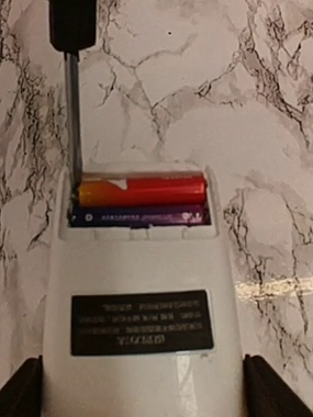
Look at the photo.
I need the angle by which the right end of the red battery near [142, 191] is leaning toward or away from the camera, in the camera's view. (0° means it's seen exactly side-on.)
3° away.
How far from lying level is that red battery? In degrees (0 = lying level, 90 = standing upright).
17°.
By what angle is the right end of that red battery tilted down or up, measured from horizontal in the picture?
3° up.
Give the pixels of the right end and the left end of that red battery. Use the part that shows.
[206, 188] and [79, 194]
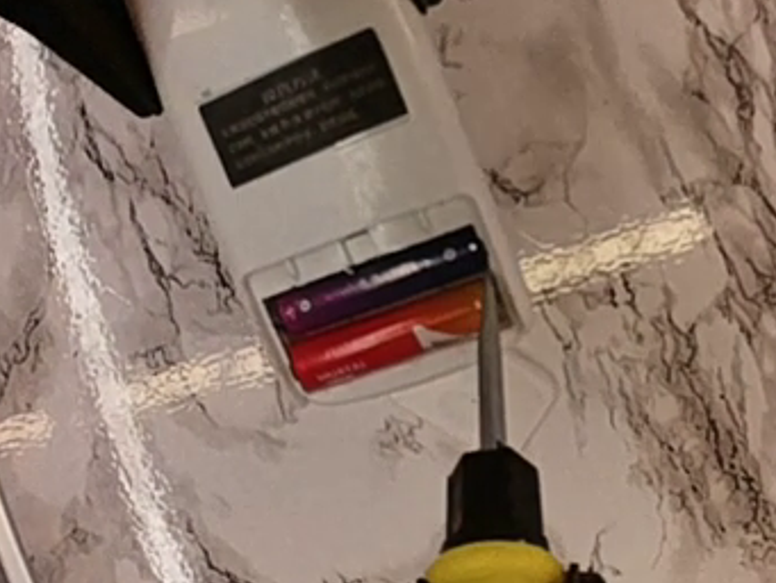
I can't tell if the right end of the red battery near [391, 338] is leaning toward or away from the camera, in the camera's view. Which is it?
Toward.
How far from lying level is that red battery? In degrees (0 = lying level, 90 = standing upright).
16°.
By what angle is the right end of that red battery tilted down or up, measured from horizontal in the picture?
19° up.
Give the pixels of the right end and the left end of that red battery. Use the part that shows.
[488, 304] and [293, 372]
